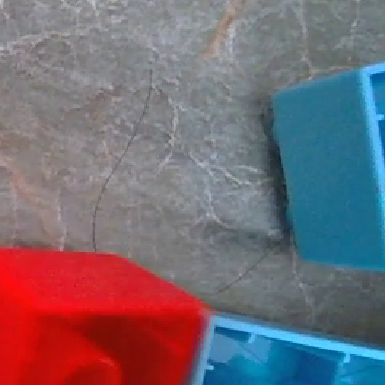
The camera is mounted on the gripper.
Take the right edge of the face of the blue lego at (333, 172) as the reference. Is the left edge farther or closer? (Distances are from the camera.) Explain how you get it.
Normal (right, down, forward): (-0.85, 0.18, -0.49)
Result: farther
